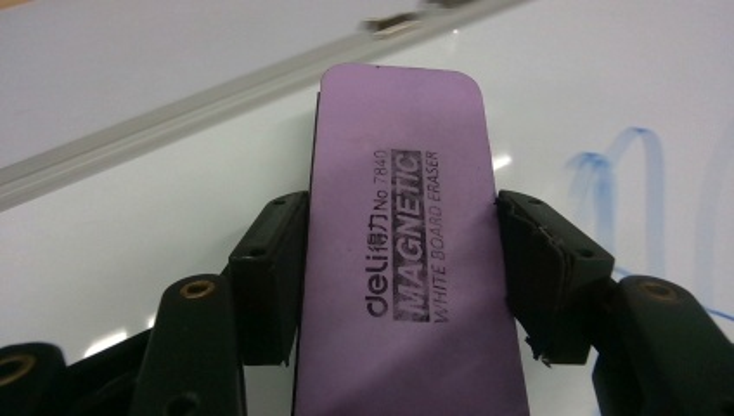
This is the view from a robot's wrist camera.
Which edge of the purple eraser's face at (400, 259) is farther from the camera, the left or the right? Right
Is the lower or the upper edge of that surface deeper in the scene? Upper
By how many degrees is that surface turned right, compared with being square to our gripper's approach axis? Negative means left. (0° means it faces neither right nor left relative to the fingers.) 6
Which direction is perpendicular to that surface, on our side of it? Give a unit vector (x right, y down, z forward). x=0.07, y=-0.41, z=-0.91
